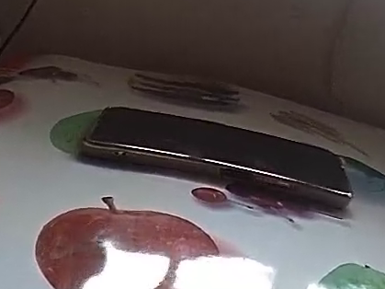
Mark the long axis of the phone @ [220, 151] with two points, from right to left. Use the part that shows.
[354, 187] and [83, 127]
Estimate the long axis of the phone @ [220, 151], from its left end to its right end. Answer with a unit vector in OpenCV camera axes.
x=0.98, y=0.21, z=-0.03
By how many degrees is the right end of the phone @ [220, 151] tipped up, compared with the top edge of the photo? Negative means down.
-12
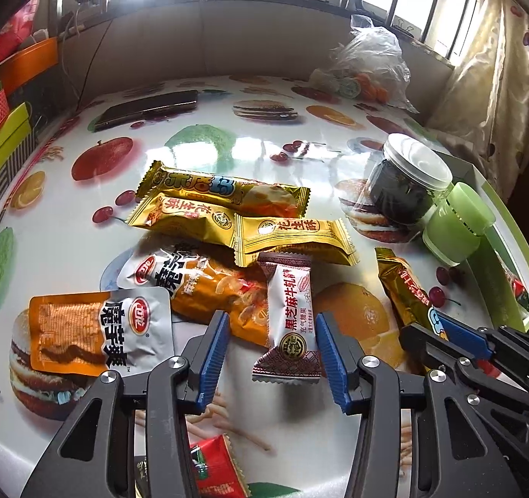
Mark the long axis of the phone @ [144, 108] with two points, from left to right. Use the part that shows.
[92, 123] and [198, 99]
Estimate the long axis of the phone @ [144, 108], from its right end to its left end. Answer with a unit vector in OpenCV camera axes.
x=-0.97, y=0.14, z=-0.20
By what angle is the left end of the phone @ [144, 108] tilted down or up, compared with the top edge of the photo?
13 deg down
